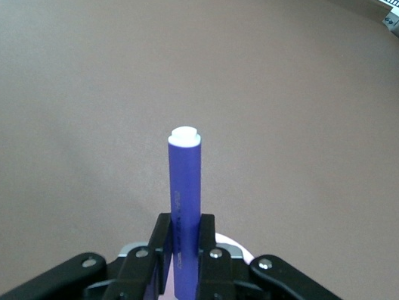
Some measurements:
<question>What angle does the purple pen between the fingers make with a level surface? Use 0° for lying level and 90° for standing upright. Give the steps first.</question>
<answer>Ends: upper (x=183, y=126); lower (x=186, y=299)
Axis, lower to upper (right, down, forward): (0.00, -0.90, -0.43)
Up: (0.05, -0.36, -0.93)
Result: 47°</answer>
